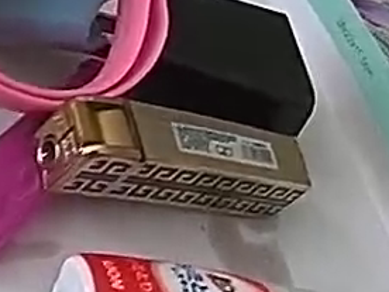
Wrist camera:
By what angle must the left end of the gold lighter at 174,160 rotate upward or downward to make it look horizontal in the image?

turn it 9° down

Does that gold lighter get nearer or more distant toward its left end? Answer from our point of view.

nearer

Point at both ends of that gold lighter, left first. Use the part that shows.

38,140 and 309,185

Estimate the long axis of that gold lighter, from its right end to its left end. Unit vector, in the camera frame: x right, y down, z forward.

x=-0.74, y=-0.11, z=-0.66

